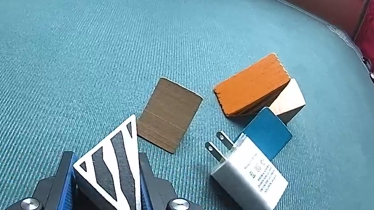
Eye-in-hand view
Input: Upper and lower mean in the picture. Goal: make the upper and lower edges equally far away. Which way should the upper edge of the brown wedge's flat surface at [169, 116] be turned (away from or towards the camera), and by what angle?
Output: turn it 4 degrees away from the camera
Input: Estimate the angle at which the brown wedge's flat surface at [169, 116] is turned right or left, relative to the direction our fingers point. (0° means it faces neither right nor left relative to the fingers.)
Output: 20 degrees left
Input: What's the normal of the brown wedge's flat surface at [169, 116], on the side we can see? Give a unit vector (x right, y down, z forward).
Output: (0.03, 0.03, -1.00)
